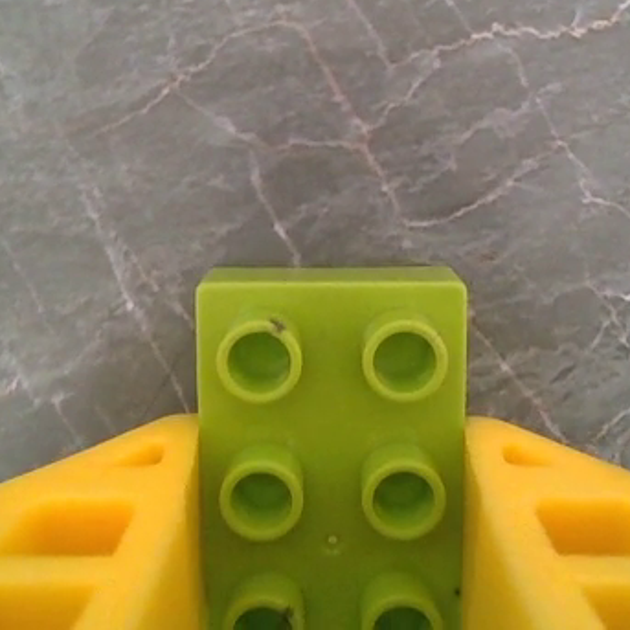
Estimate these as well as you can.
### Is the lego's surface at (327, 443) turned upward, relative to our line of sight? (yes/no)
no

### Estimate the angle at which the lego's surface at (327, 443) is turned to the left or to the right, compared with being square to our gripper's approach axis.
to the right by 1°

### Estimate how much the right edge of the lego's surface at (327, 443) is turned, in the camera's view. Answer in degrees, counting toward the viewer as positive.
0

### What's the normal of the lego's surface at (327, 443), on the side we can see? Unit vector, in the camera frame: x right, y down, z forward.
[-0.02, 0.22, -0.98]

